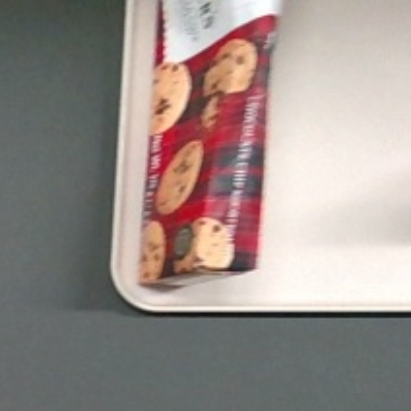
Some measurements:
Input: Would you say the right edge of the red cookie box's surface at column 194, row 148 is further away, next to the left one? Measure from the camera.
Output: No
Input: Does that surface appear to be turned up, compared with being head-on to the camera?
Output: Yes
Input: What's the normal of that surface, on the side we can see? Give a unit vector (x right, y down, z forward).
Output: x=-0.75, y=-0.17, z=-0.63
